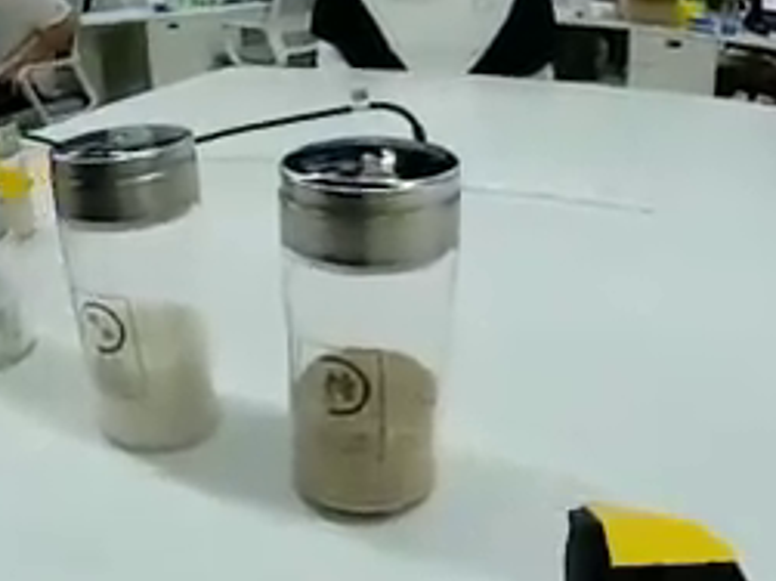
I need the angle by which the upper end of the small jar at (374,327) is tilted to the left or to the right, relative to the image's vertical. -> To the right by 2°
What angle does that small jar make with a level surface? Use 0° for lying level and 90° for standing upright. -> 89°
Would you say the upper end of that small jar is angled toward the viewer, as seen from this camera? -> Yes
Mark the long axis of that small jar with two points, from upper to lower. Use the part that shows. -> (378,140) and (362,513)
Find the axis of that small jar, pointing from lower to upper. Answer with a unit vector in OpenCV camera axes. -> (0.04, -0.89, -0.45)
